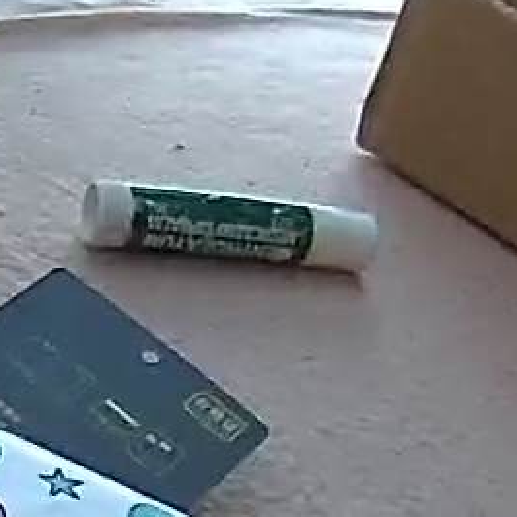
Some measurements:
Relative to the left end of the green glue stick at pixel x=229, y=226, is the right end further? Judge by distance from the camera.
Yes.
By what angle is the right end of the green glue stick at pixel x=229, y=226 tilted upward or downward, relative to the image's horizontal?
Down by 6 degrees.
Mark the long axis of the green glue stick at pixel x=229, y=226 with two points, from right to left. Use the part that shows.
x=377, y=245 and x=81, y=213
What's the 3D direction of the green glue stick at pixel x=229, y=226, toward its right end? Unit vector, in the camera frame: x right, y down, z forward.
x=0.91, y=0.09, z=0.41
